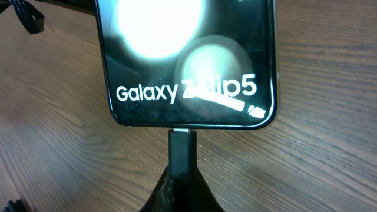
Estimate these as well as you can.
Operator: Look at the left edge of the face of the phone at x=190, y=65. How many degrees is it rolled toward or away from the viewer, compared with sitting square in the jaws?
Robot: 19 degrees away from the viewer.
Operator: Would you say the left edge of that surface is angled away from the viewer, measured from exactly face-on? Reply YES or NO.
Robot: YES
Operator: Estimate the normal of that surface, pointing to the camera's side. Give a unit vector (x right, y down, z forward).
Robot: [-0.33, 0.14, -0.93]
